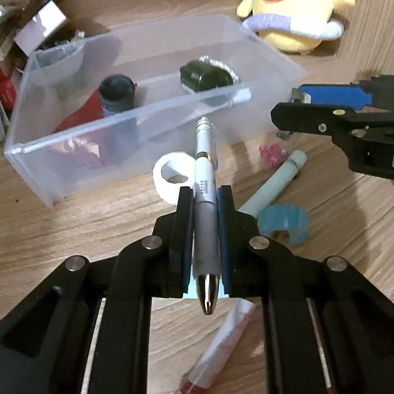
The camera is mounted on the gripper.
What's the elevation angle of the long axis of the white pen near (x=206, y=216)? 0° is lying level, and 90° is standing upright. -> 11°
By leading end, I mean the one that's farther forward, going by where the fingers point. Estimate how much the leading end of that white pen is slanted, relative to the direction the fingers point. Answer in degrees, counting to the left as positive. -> 0
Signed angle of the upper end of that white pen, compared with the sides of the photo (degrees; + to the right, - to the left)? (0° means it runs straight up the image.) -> -1
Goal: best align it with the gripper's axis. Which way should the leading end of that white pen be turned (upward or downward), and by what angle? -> turn it 18° downward
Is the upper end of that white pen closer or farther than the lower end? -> farther
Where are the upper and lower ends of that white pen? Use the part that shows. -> (x=204, y=117) and (x=208, y=314)
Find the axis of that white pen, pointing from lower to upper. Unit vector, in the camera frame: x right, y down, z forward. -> x=0.01, y=-0.76, z=0.66
